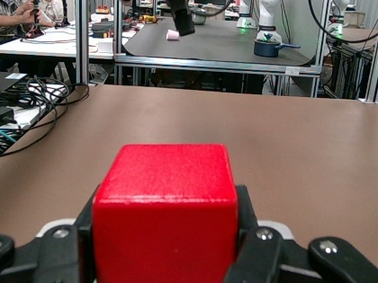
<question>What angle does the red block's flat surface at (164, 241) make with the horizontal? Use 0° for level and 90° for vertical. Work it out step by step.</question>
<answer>Normal (right, down, forward): [0.00, 0.31, -0.95]
Up: [0.05, -0.91, -0.42]
Result: 84°</answer>
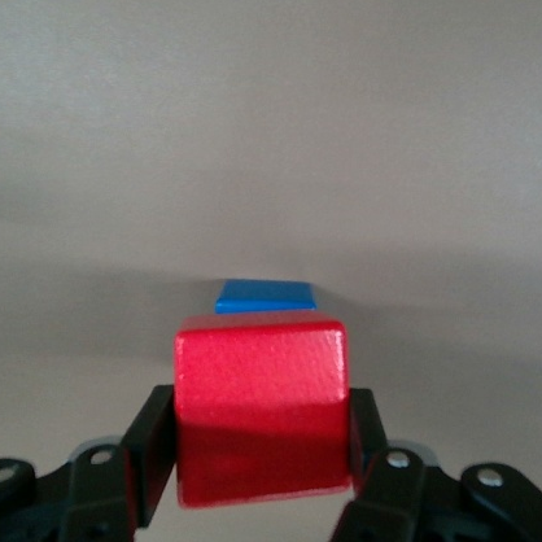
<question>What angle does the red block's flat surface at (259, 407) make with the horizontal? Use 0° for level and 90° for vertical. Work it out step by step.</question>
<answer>Normal (right, down, forward): [0.04, 0.01, -1.00]
Up: [-0.02, 0.20, -0.98]
Result: 12°</answer>
